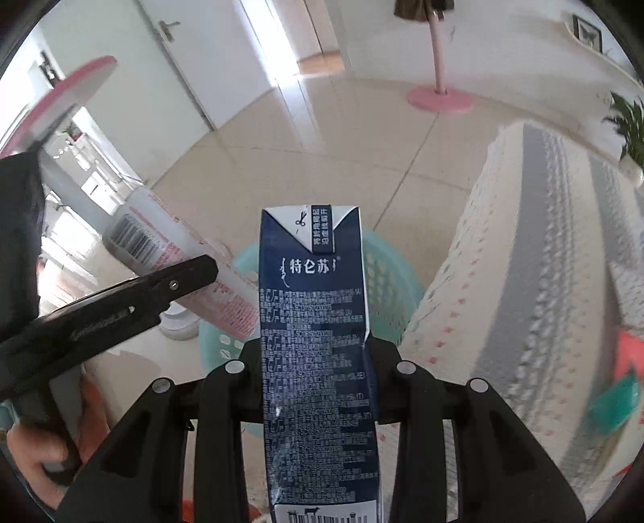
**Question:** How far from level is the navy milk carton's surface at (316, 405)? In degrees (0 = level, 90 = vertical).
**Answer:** 19°

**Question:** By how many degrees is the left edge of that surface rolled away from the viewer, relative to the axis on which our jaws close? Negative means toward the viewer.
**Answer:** -3

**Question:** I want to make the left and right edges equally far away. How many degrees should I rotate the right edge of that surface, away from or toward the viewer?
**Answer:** Turn it 2° toward the viewer

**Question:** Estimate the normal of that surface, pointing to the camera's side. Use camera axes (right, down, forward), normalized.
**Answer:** (0.06, -0.44, -0.90)

